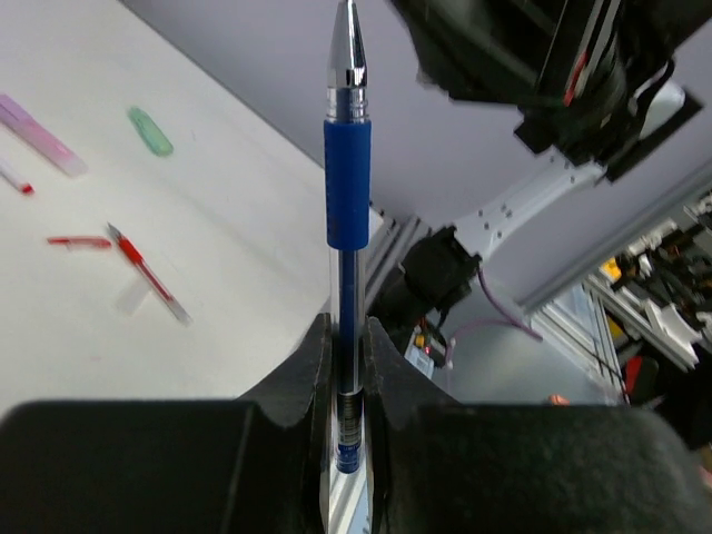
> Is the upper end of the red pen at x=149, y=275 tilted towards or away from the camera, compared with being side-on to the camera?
away
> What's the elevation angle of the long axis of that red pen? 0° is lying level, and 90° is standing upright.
3 degrees
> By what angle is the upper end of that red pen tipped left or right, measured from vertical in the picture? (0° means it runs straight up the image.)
left by 39 degrees
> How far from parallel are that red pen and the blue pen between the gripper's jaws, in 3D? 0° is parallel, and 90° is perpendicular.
53 degrees
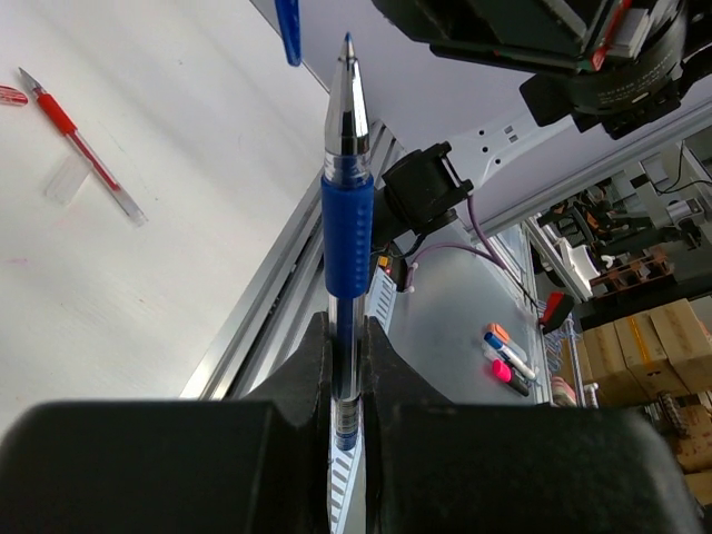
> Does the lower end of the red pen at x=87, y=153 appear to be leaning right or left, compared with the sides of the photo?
right
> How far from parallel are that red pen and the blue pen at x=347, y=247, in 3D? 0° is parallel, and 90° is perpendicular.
43 degrees
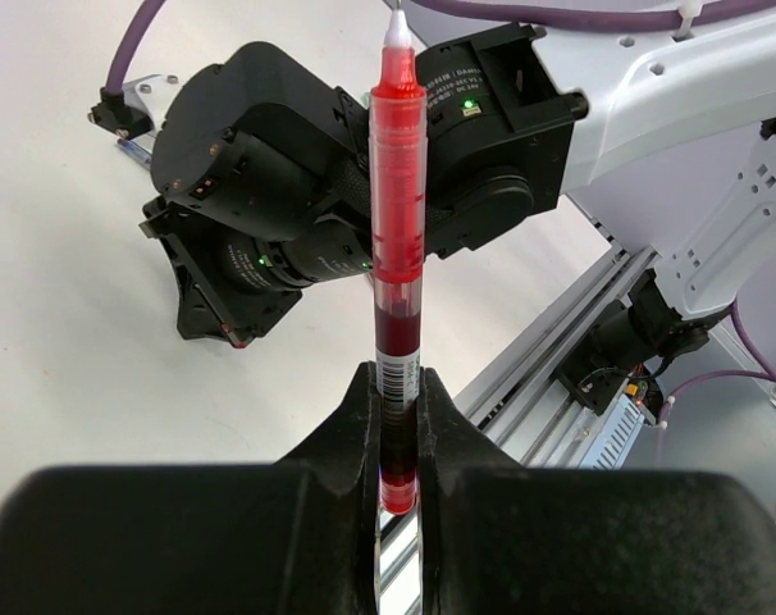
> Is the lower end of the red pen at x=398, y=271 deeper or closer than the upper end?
deeper
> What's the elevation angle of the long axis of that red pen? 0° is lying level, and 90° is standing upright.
55 degrees
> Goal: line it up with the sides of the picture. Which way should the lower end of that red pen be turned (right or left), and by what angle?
0 degrees
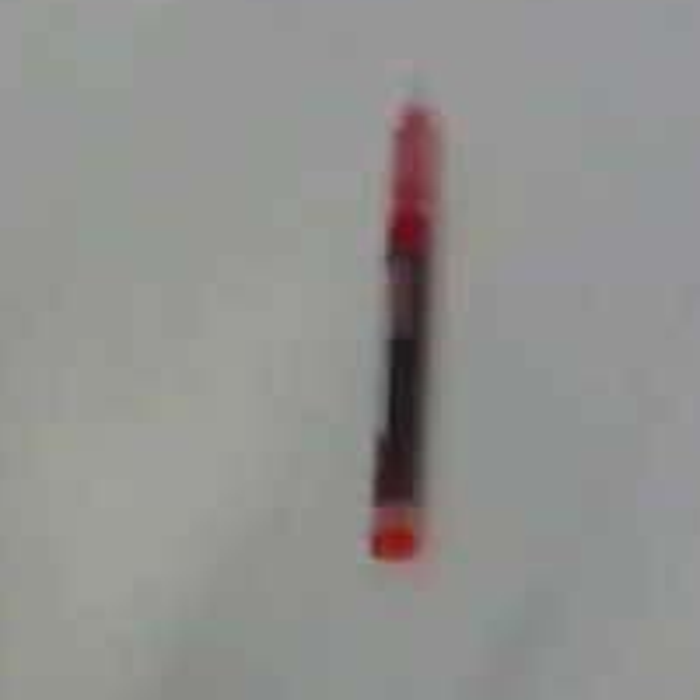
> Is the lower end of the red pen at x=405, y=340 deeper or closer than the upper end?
closer
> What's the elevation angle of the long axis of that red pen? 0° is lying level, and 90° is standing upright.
0 degrees
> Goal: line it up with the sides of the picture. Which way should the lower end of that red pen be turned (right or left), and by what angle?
turn it right by 3 degrees
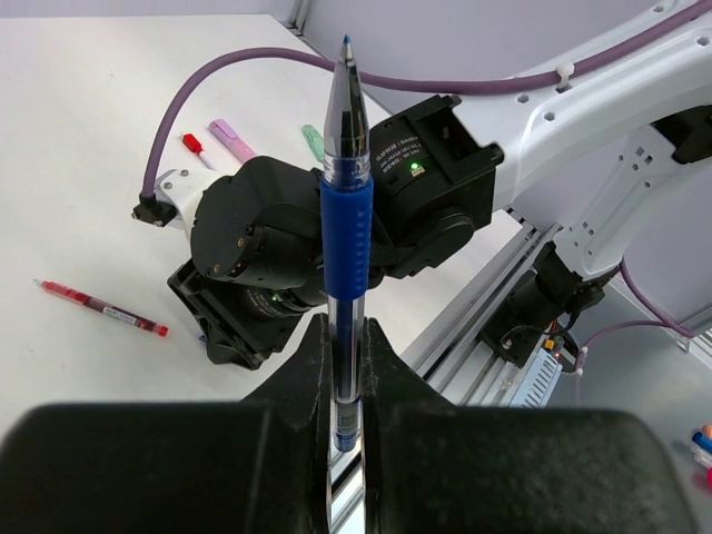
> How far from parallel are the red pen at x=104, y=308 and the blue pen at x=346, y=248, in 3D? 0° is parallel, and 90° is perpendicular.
68 degrees
